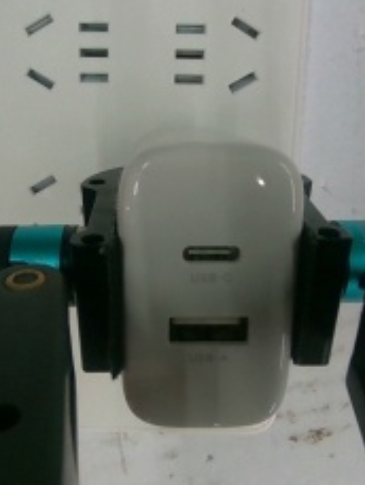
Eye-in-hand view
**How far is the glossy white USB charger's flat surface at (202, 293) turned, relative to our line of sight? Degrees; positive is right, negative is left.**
5

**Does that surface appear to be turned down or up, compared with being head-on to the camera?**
down

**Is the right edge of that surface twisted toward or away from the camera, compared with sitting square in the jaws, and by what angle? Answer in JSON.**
{"direction": "toward", "degrees": 2}

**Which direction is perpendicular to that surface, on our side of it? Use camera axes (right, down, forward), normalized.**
[0.04, 0.27, -0.96]

